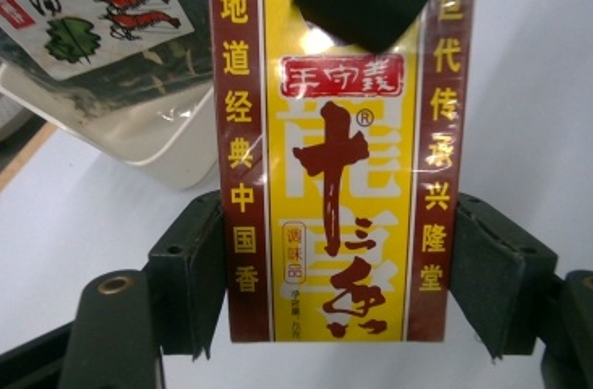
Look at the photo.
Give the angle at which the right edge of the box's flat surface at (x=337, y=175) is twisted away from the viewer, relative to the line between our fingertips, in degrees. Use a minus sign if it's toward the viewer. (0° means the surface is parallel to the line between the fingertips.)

-2

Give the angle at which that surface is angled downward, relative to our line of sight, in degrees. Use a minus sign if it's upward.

6

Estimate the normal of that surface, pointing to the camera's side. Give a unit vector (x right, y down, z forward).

(-0.04, 0.16, -0.99)

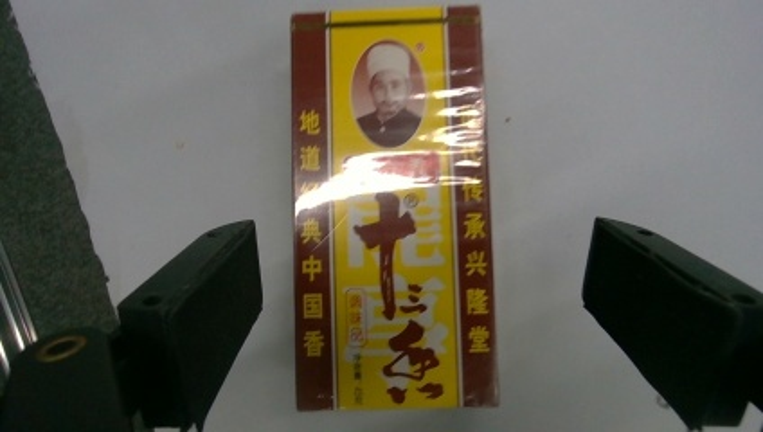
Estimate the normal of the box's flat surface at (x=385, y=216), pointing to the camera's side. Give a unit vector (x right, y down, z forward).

(-0.03, -0.07, -1.00)

